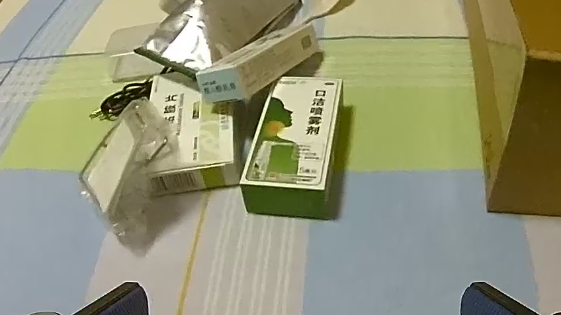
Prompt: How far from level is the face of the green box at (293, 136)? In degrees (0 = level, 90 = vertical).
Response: 2 degrees

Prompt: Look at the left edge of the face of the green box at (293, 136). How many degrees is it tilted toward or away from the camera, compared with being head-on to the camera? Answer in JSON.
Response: {"direction": "away", "degrees": 8}

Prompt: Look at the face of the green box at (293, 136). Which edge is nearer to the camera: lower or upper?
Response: the lower edge

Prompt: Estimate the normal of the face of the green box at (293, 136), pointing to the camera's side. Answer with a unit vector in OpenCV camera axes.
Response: [-0.11, -0.69, -0.72]

